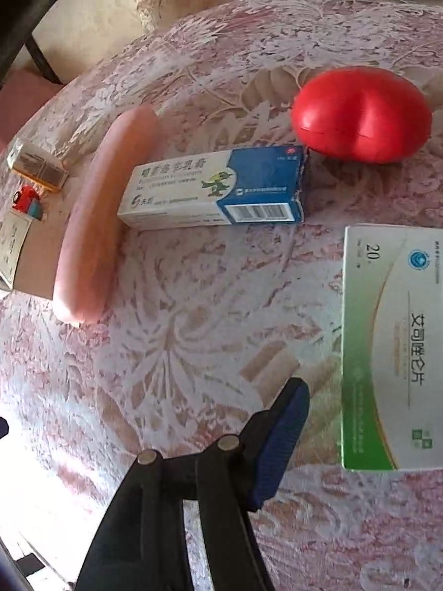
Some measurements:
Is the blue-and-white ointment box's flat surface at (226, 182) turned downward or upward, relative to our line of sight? up
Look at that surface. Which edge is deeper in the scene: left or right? left
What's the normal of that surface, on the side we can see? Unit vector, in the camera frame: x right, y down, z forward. (-0.43, -0.16, -0.89)
